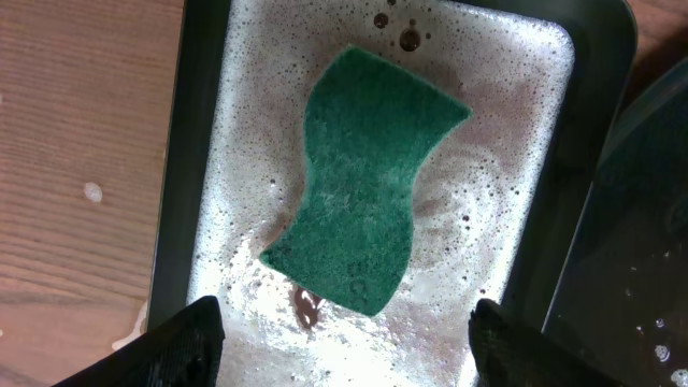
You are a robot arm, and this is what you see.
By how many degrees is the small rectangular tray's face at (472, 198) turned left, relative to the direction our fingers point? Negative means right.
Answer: 0
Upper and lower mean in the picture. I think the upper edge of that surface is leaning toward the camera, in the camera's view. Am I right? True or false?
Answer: true
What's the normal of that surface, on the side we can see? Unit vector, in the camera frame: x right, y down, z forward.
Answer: x=0.00, y=0.17, z=-0.99
